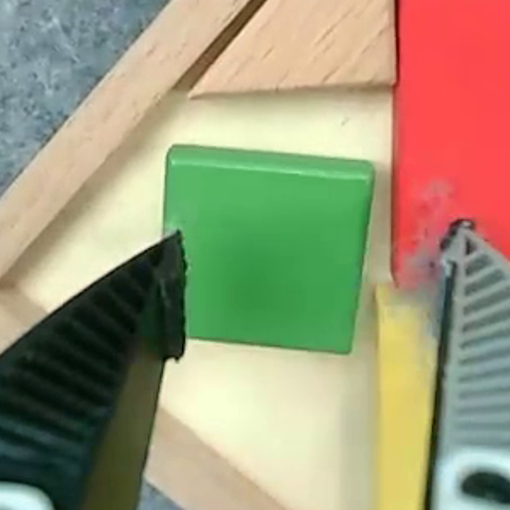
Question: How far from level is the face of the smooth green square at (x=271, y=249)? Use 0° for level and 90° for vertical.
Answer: 2°

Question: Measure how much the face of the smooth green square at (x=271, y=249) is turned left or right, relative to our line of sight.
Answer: left by 4°

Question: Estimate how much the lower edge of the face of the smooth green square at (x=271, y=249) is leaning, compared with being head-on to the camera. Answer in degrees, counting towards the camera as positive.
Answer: -24

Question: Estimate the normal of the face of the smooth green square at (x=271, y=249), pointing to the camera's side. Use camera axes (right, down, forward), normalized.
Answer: (-0.08, 0.42, -0.91)

